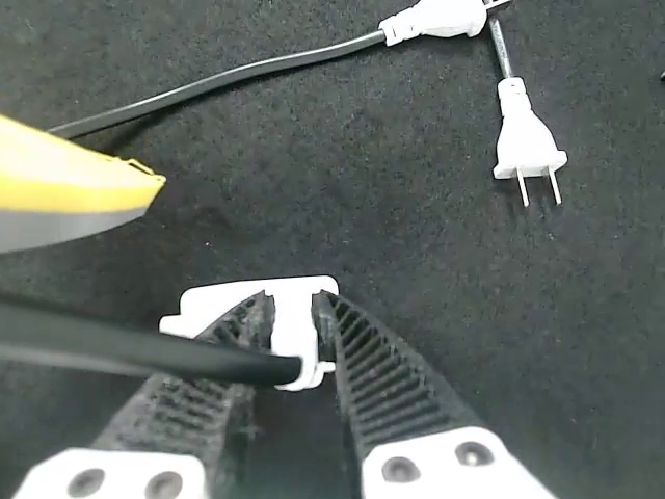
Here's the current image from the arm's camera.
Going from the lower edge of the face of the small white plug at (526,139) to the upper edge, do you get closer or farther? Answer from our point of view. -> Farther.
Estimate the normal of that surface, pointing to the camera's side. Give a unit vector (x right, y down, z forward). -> (-0.24, -0.26, -0.94)
